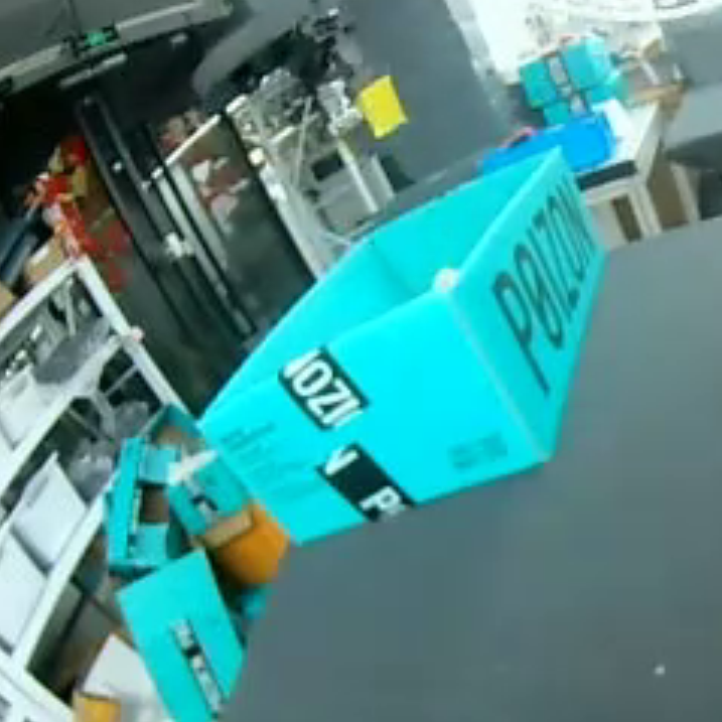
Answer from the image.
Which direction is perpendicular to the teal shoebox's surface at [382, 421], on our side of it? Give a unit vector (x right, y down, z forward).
[-0.36, 0.52, -0.77]
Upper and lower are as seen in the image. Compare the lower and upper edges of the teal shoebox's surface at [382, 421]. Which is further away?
lower
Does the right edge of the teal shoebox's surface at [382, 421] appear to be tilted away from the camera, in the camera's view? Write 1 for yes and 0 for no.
0
